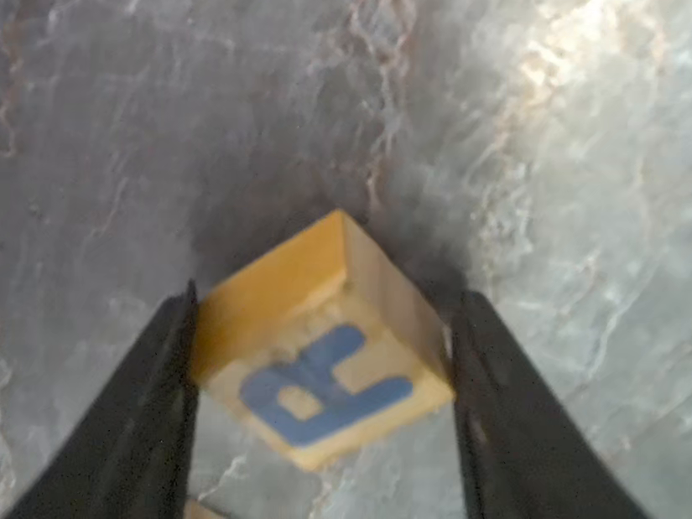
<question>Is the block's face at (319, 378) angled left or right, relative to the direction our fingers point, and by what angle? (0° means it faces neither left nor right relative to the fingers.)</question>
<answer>1° right</answer>
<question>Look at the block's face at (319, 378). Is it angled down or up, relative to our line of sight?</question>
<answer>down</answer>
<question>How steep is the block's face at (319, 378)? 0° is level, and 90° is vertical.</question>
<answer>6°</answer>
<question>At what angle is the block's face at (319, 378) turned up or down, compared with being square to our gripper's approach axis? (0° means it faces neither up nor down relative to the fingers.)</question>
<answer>4° up</answer>
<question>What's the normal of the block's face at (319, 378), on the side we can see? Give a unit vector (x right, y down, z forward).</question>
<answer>[0.06, 0.72, -0.69]</answer>
